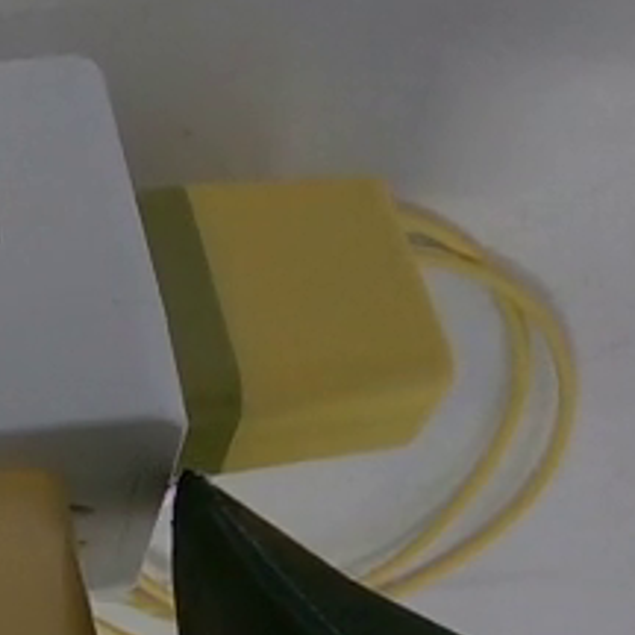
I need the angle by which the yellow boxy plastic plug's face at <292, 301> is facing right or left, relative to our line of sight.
right by 17°
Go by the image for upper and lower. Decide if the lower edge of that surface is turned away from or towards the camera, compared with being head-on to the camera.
towards
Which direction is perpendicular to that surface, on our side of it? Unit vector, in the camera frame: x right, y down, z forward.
x=0.25, y=-0.58, z=-0.77
